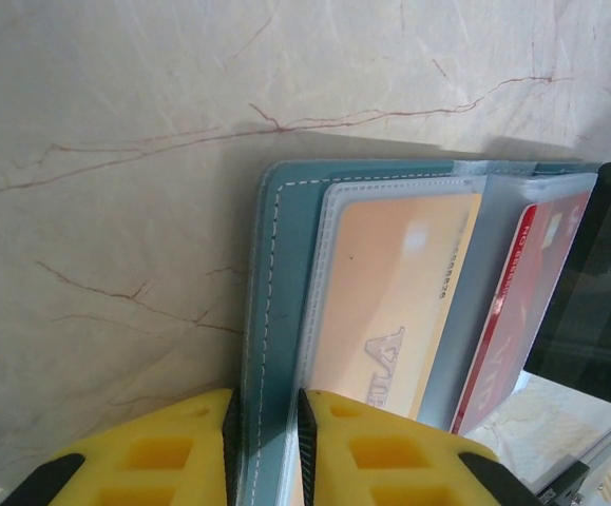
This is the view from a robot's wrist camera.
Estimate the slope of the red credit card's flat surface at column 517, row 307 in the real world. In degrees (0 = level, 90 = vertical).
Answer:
4 deg
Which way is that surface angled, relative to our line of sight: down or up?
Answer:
down
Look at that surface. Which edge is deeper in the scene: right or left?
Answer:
right
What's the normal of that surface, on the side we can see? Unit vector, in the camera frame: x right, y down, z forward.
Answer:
x=0.67, y=0.33, z=-0.67
